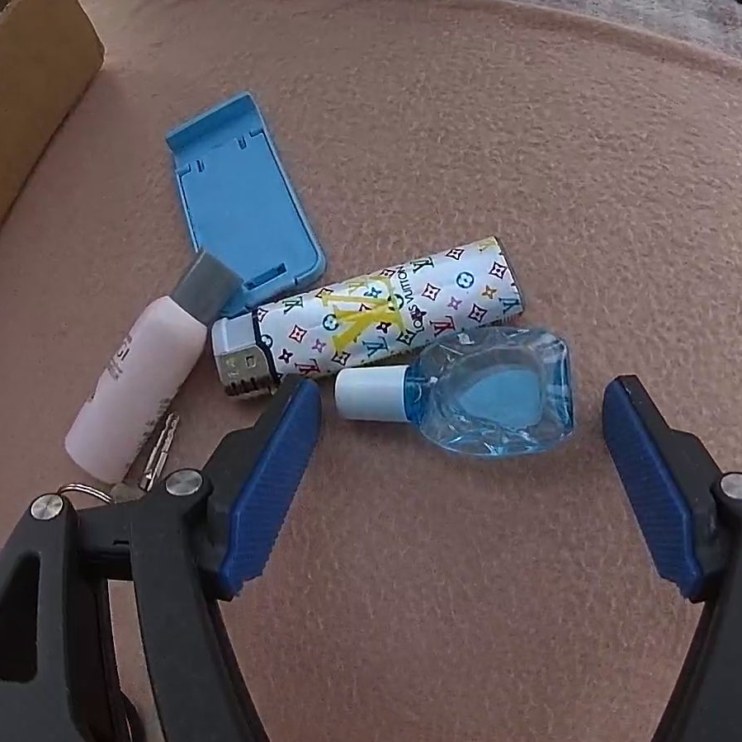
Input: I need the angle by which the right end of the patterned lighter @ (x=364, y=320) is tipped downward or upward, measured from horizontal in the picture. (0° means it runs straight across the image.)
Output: 18° up
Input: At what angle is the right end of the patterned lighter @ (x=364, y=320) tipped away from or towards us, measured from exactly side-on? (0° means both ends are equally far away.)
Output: 6° towards
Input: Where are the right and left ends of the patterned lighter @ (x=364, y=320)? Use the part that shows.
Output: (x=514, y=271) and (x=216, y=366)
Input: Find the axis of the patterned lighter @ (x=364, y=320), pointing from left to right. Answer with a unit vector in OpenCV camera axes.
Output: [0.95, -0.30, -0.11]
